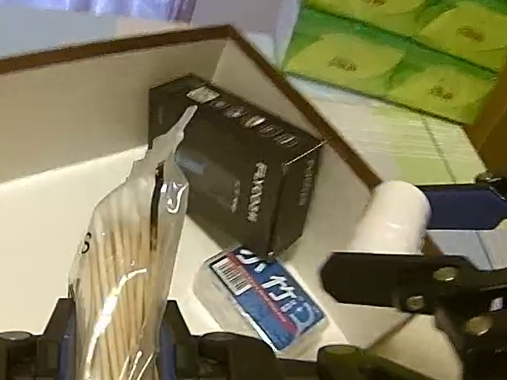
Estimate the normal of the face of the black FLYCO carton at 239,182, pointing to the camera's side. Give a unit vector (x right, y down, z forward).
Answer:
x=-0.67, y=0.33, z=-0.66
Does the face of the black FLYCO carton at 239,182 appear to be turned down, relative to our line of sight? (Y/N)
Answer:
Y
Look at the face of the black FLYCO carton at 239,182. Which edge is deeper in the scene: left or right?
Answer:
left
